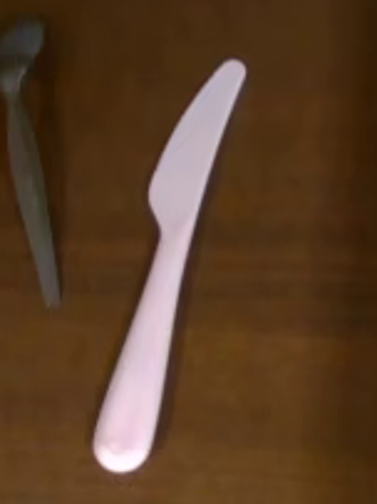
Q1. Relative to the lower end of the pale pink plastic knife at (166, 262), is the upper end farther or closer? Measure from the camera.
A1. farther

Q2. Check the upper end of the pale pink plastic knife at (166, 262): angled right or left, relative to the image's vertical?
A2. right

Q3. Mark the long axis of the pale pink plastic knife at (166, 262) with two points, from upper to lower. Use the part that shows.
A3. (215, 54) and (117, 472)

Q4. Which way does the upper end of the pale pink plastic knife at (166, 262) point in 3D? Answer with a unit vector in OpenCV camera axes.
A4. (0.21, -0.93, 0.28)

